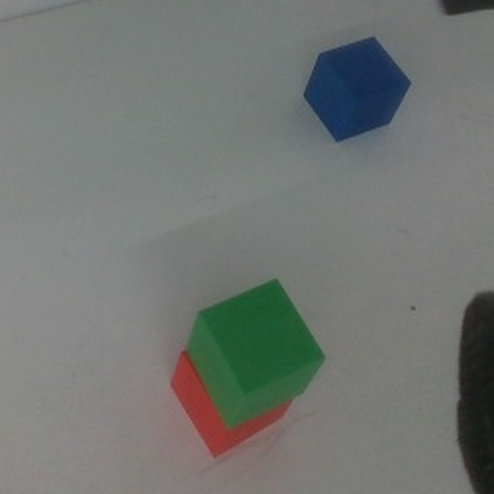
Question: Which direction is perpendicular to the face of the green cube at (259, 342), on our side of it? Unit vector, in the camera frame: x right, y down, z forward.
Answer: (0.20, -0.46, -0.87)

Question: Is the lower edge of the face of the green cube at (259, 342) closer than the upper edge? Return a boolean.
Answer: true

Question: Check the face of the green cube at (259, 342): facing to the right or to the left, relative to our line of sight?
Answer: right

